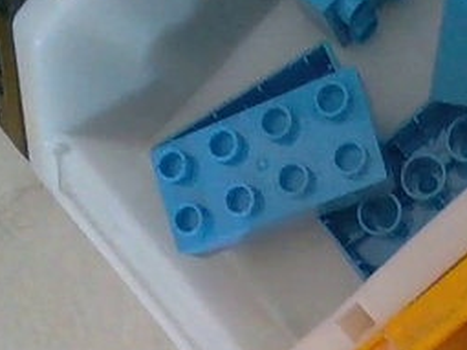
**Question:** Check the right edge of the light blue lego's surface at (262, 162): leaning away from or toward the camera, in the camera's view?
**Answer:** toward

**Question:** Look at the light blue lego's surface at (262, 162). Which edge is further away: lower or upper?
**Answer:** upper

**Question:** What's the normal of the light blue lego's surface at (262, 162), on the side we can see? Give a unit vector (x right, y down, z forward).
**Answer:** [-0.28, -0.15, -0.95]

